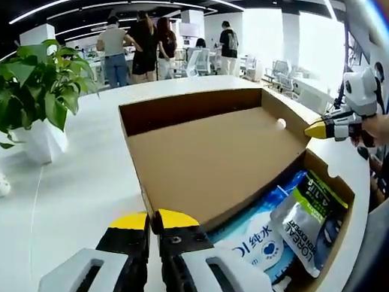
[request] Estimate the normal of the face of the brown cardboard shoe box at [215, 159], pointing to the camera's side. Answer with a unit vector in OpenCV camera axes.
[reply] (0.18, -0.65, -0.73)
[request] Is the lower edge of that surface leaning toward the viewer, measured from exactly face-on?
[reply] Yep.
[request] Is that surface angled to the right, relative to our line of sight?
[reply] Yep.
